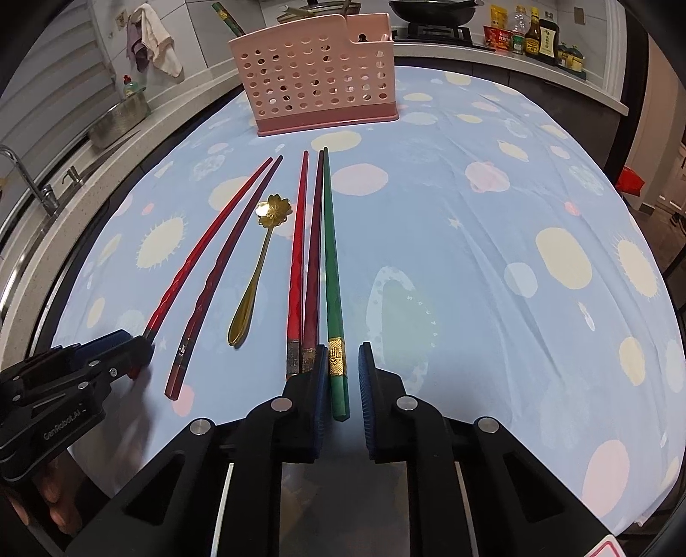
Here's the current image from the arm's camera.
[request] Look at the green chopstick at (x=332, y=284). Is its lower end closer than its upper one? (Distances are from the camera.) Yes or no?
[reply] yes
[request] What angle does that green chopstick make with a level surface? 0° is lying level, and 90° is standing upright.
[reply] 1 degree
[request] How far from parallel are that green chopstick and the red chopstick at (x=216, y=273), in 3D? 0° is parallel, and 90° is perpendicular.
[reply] 13 degrees
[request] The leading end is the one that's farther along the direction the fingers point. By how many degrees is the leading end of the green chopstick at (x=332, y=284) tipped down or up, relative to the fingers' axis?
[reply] up by 41 degrees
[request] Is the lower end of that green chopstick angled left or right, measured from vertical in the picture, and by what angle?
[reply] right by 3 degrees
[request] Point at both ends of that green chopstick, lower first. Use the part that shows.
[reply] (x=341, y=421) and (x=325, y=147)
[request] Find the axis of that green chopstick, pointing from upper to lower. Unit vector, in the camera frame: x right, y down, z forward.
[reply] [0.07, 0.80, -0.59]
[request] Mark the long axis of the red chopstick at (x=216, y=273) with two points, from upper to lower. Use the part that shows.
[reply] (x=282, y=156) and (x=170, y=399)
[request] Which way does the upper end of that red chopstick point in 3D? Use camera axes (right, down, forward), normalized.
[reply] [0.16, -0.82, 0.55]
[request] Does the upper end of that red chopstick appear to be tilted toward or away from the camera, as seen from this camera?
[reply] away from the camera
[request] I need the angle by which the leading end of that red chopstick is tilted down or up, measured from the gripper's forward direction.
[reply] up by 43 degrees
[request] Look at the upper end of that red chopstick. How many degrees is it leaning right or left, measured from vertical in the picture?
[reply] right by 25 degrees
